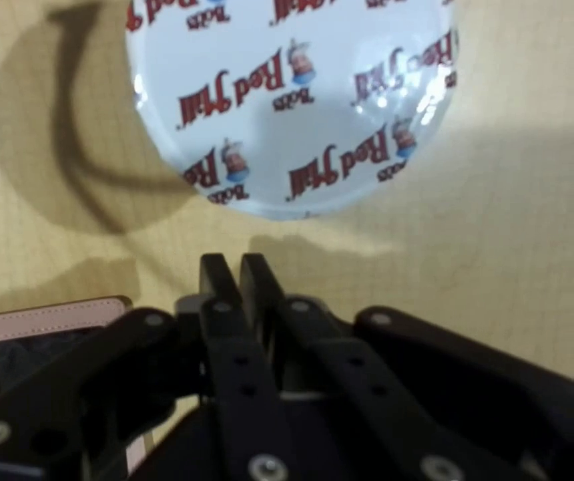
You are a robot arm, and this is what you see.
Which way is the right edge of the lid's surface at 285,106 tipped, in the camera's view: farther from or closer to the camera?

Farther from the camera.

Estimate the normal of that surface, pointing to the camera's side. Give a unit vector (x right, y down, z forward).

[0.32, 0.14, -0.94]

